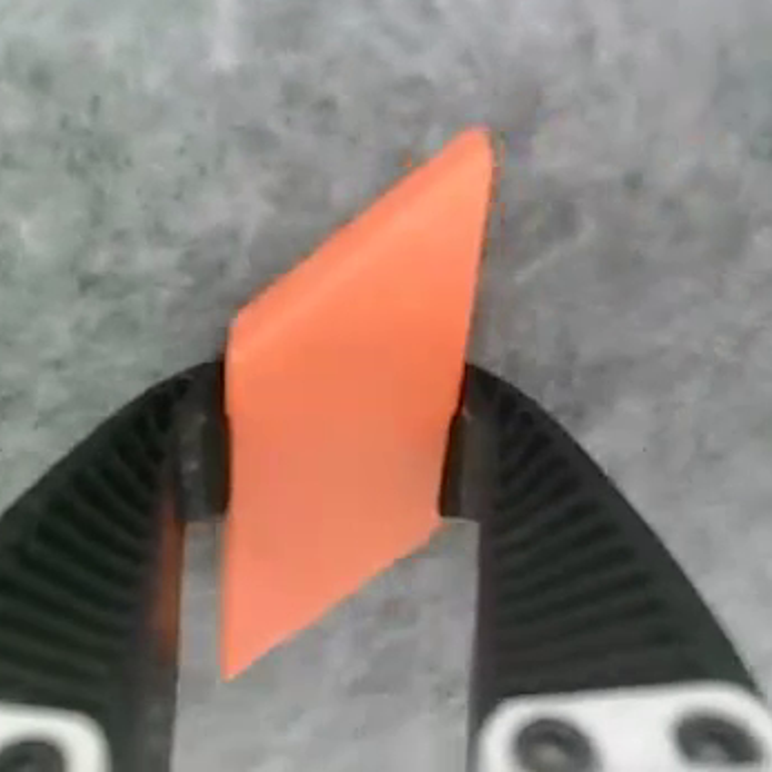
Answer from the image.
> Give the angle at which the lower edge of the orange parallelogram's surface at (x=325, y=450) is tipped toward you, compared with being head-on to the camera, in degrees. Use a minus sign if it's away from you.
-38
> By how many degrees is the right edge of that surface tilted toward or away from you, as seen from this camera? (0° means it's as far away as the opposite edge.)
away by 8°
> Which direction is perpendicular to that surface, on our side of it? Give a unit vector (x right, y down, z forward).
(0.15, 0.56, -0.81)
